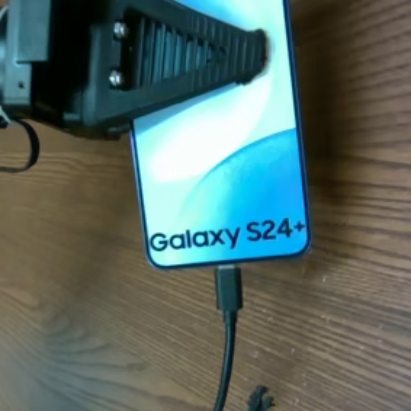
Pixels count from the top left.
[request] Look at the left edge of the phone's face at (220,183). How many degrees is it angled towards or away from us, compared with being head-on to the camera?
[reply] 8° away
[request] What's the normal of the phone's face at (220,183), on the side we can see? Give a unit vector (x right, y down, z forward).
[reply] (-0.16, 0.03, -0.99)
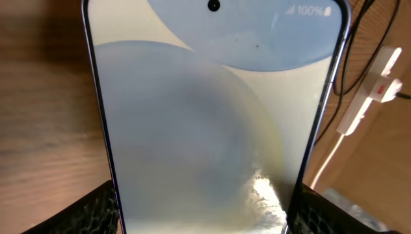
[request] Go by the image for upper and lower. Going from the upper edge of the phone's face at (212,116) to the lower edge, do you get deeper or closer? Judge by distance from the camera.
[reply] deeper
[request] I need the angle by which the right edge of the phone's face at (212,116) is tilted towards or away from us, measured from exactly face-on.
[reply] 2° towards
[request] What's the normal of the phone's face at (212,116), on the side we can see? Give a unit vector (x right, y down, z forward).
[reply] (-0.06, 0.38, -0.92)
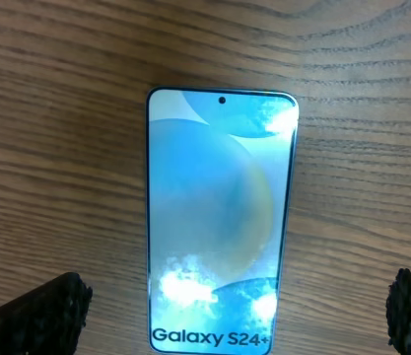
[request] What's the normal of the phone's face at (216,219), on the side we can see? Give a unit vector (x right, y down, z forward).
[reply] (-0.11, 0.26, -0.96)
